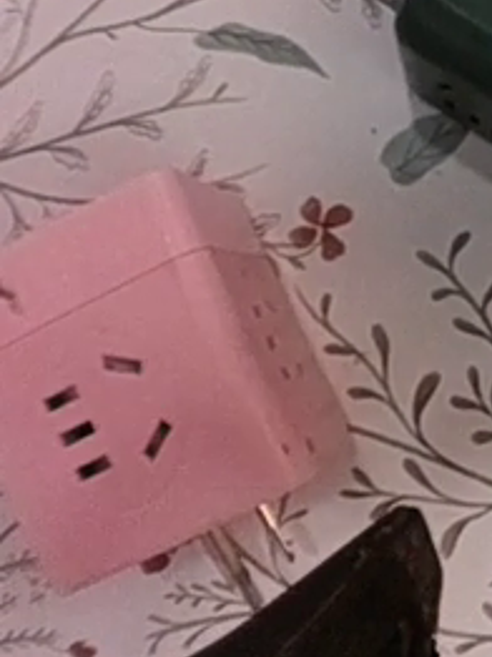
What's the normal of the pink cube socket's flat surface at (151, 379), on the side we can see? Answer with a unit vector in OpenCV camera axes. x=-0.21, y=0.04, z=-0.98
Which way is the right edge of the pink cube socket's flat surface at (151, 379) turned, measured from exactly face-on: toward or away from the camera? toward
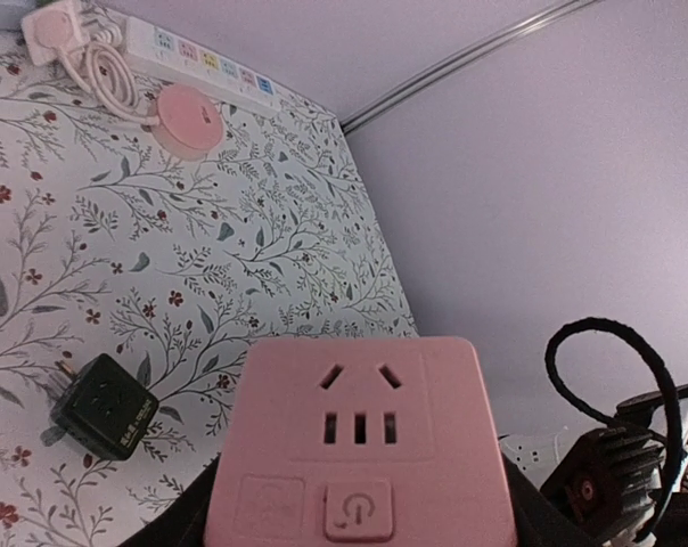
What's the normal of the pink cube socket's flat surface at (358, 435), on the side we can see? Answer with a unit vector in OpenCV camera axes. x=0.00, y=-0.80, z=-0.60
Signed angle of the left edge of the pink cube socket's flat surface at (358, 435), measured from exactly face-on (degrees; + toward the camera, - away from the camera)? 1
